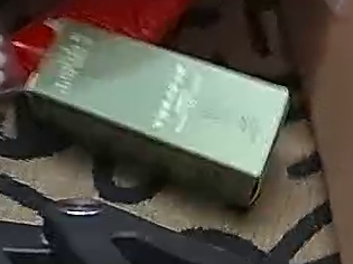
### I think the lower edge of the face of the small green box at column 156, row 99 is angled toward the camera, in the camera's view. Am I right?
Yes

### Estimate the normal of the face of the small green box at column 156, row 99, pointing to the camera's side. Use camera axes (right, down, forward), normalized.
x=-0.01, y=-0.35, z=-0.94

